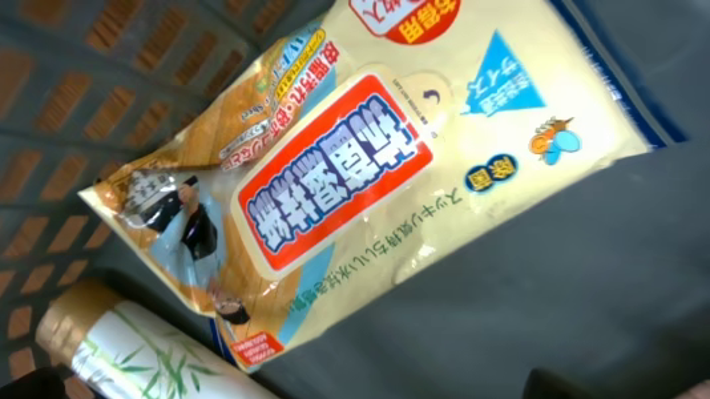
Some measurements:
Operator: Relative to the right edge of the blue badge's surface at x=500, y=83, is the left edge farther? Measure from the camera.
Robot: nope
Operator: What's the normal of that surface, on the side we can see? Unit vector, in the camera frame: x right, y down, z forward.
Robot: [0.09, 0.10, -0.99]
